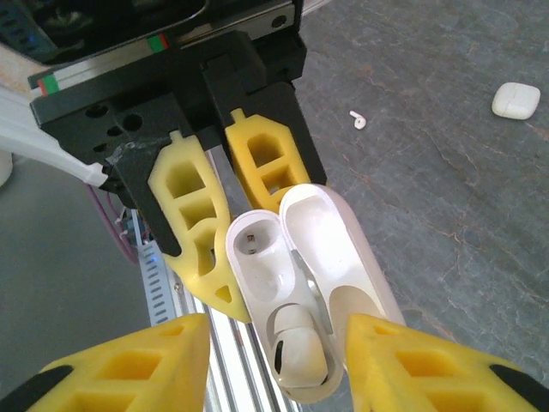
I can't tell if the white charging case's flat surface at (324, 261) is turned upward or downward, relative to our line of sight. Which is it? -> Down.
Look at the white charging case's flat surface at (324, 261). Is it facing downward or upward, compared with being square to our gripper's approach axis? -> Up.
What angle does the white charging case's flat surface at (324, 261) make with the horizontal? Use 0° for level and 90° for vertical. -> 34°.
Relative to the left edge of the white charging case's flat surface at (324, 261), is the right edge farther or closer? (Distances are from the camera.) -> Closer.
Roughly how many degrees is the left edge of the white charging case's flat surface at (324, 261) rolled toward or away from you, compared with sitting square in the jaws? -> 41° away.
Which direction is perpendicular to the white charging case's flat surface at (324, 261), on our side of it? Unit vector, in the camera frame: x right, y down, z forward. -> x=-0.66, y=0.09, z=-0.75
